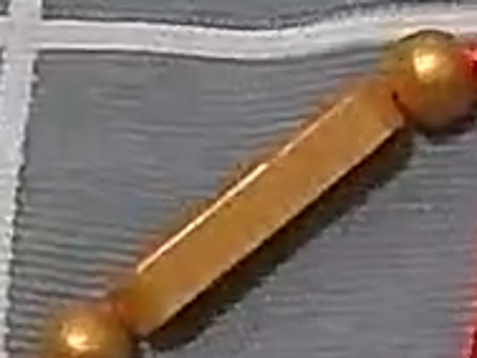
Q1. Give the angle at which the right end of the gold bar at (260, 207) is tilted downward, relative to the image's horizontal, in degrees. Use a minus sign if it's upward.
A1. -39

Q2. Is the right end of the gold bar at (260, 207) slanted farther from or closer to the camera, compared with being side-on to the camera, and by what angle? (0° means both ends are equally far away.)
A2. Farther by 8 deg.

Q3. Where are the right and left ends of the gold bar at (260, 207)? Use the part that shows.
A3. (398, 93) and (122, 320)

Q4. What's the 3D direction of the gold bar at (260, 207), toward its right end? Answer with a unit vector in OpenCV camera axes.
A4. [0.77, -0.62, 0.14]

